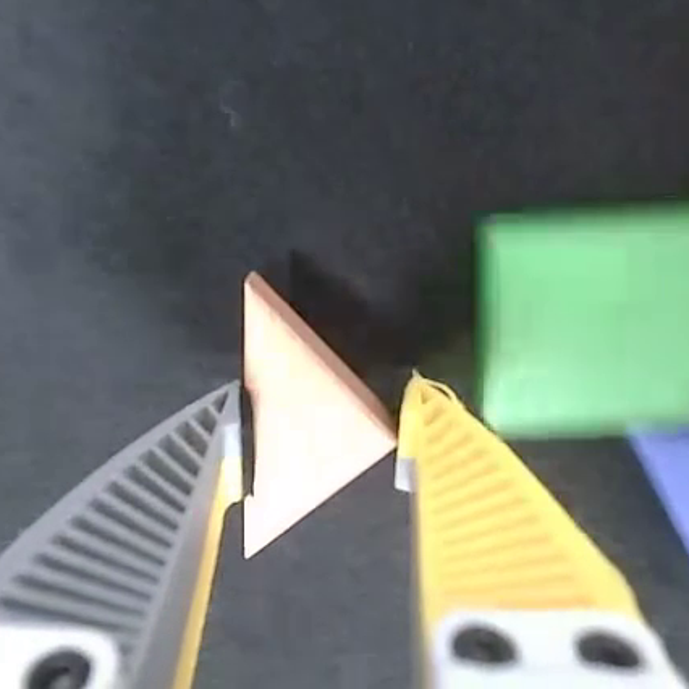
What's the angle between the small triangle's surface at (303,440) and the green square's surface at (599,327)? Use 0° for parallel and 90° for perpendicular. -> 14°
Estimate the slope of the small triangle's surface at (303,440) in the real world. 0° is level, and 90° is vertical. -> 14°
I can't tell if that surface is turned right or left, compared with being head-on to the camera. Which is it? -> left
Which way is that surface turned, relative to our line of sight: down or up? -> down
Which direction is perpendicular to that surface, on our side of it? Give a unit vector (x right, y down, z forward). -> (-0.12, 0.32, -0.94)
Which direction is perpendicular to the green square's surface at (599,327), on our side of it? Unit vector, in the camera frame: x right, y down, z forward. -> (0.04, 0.48, -0.88)
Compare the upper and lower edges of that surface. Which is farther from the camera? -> lower
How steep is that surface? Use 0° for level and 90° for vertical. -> 1°
